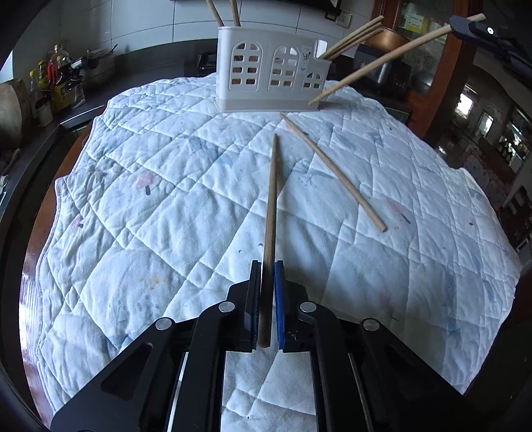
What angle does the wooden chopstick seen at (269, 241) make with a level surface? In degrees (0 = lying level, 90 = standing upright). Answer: 5°
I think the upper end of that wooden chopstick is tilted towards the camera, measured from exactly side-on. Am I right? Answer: Nope
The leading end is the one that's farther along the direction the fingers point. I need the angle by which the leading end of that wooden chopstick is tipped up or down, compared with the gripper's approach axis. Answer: Up by 31°
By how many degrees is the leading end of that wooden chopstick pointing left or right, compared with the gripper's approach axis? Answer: Right by 3°
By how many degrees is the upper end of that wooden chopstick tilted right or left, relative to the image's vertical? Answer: Right by 3°
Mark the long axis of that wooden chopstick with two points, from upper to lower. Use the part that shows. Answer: (274, 134) and (264, 347)
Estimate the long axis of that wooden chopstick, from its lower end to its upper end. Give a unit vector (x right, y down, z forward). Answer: x=0.05, y=-0.72, z=0.69
